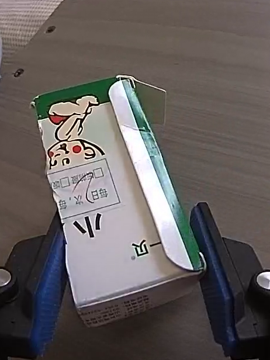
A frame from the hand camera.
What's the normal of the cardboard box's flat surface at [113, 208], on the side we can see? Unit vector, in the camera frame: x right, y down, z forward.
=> [-0.05, -0.46, -0.89]
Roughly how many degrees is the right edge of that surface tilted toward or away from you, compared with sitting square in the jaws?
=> 3° toward me
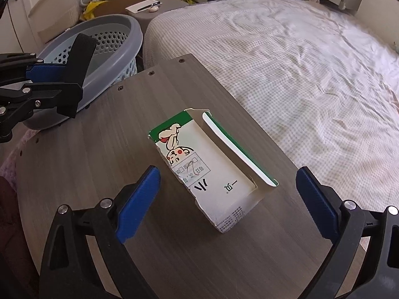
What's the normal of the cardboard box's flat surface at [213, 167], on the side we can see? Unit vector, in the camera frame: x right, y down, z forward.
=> [-0.07, -0.40, -0.91]
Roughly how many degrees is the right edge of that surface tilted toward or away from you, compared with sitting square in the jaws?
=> 4° away from me
